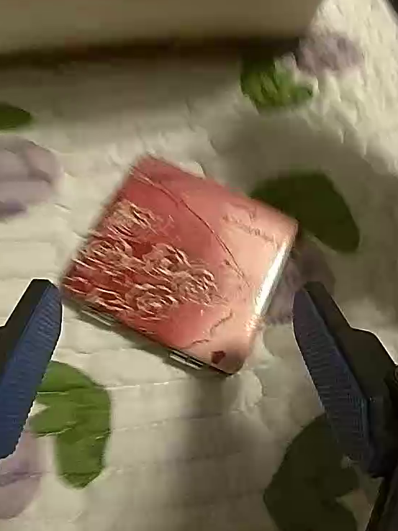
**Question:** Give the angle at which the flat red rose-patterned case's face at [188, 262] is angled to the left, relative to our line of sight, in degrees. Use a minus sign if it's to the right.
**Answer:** -3

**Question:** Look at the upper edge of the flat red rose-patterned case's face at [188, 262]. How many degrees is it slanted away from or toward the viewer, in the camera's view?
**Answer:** 18° away

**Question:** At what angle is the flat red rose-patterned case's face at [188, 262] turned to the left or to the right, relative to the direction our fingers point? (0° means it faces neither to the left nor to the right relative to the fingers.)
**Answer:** 1° right

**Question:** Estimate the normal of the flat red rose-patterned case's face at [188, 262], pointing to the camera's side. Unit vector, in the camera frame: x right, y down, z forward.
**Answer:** (0.07, -0.30, -0.95)

